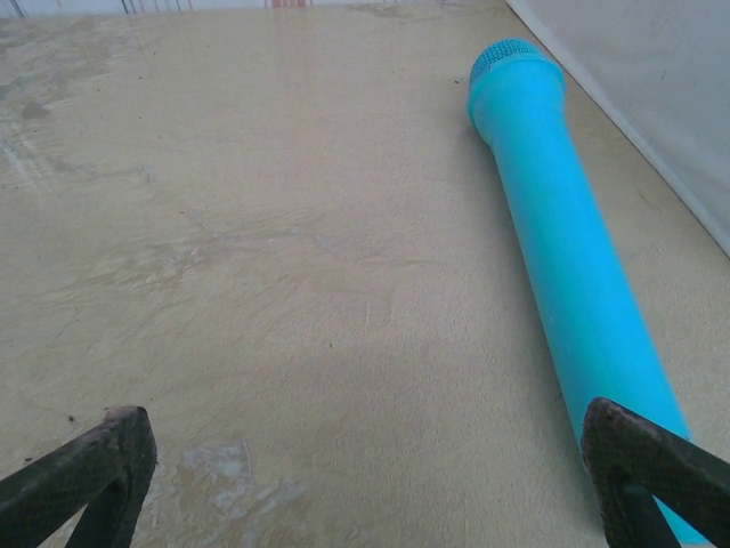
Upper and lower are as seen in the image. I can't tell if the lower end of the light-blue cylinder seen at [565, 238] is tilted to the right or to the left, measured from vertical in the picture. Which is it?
right
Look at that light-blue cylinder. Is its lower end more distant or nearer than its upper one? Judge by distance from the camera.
nearer
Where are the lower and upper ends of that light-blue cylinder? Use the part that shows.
[632, 445] and [499, 42]
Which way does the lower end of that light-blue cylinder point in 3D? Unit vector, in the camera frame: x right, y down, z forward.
x=0.02, y=0.85, z=-0.53
